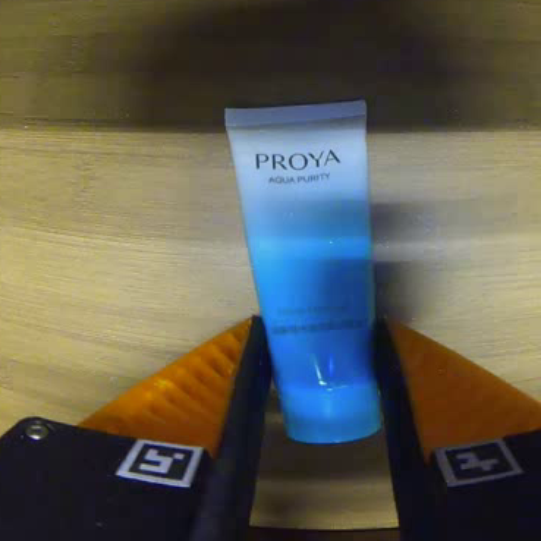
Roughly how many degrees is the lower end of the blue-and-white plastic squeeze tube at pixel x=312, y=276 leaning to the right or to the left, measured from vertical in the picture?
Right by 4 deg.

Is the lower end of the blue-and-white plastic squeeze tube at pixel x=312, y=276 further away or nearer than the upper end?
Further away.

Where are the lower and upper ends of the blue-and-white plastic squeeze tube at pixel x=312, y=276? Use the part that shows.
x=325, y=445 and x=302, y=103

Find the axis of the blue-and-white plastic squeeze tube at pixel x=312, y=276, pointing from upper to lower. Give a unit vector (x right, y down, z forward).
[0.07, 0.92, 0.39]

